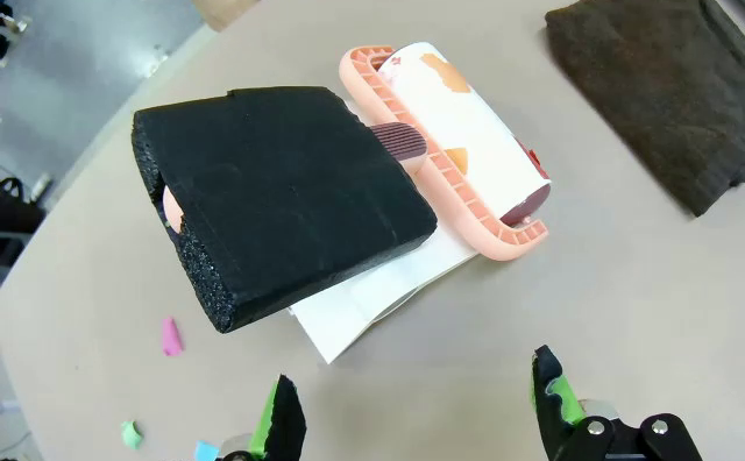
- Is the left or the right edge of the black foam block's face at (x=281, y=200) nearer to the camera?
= the left edge
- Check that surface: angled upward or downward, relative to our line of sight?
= upward
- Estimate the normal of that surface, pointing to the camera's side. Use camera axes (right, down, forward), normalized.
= (0.43, -0.48, -0.76)
